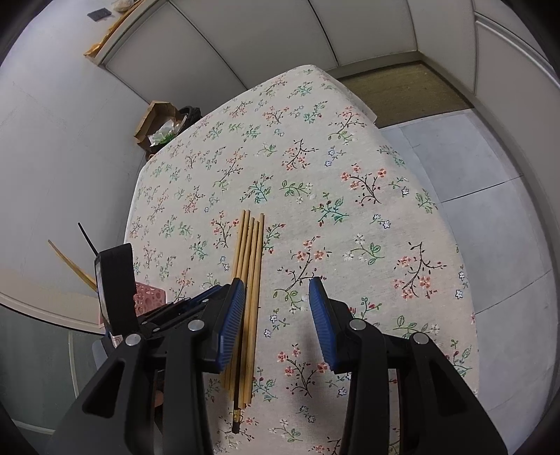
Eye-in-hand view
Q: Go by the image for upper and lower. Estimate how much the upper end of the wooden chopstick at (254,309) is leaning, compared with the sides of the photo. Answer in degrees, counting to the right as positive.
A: 5
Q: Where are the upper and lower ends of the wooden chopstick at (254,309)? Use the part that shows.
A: (262,213) and (247,404)
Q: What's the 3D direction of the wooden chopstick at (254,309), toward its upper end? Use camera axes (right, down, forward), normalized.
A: x=0.06, y=-0.91, z=0.40
